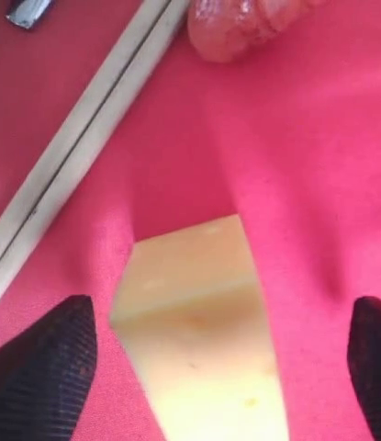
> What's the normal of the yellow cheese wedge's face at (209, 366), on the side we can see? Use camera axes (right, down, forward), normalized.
(0.10, 0.52, -0.85)
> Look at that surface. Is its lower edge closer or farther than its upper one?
Farther
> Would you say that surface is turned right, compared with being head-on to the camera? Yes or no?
Yes
